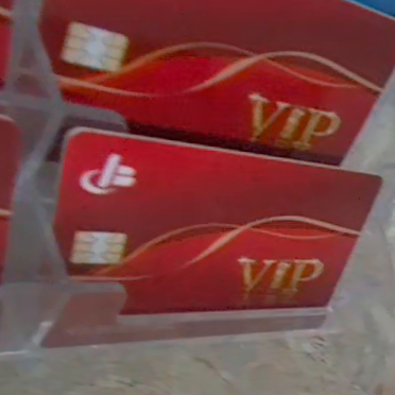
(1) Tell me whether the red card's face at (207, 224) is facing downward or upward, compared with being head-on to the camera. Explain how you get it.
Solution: Normal (right, down, forward): x=0.46, y=0.61, z=-0.65
Result: down
